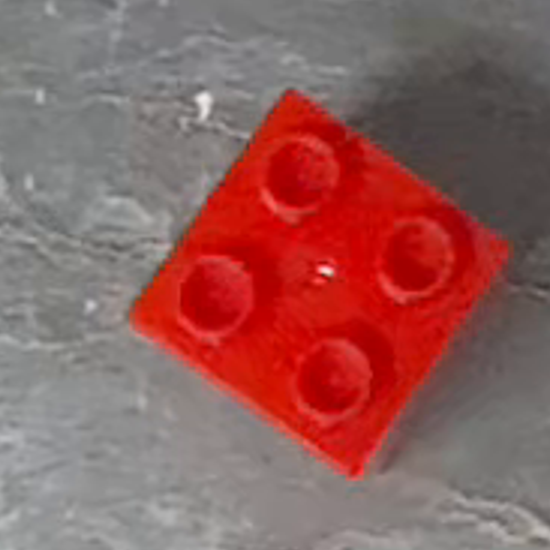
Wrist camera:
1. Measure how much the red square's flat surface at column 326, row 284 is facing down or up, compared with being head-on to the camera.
5 degrees up
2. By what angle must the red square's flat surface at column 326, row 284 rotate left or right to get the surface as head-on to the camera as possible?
Turn it 7 degrees right
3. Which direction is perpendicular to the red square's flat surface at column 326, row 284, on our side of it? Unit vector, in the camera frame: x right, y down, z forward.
(-0.15, -0.09, -0.98)
